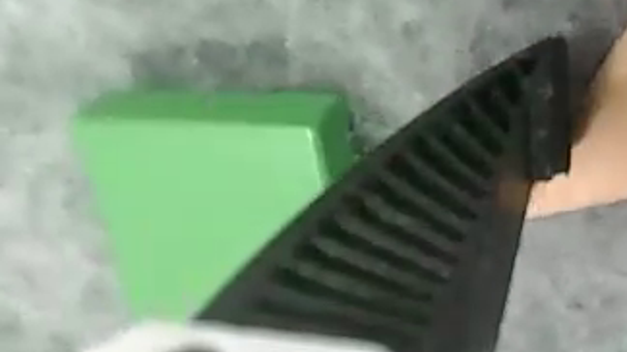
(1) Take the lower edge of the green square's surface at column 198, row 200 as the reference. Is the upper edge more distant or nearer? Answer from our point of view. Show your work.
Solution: Normal (right, down, forward): x=-0.43, y=0.54, z=-0.72
Result: nearer
